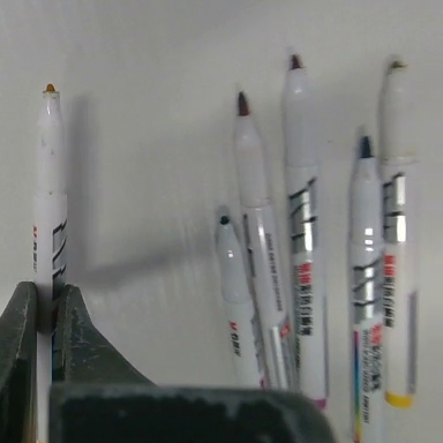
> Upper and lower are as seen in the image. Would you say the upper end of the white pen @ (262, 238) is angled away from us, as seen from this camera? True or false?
False
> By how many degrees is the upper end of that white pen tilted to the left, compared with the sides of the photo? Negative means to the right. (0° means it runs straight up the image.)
8
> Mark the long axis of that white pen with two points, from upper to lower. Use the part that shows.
(241, 92) and (282, 389)
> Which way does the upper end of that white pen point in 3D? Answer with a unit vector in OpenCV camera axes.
x=-0.15, y=-0.93, z=-0.34
